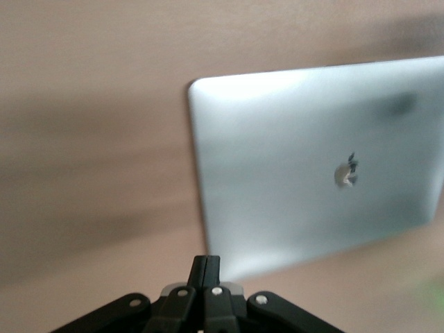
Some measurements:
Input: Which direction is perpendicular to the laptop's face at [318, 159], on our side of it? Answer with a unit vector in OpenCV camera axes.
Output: [0.28, 0.33, -0.90]
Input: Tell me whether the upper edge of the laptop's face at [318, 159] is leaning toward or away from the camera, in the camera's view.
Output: Toward the camera.
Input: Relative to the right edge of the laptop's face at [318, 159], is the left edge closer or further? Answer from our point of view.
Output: Closer.
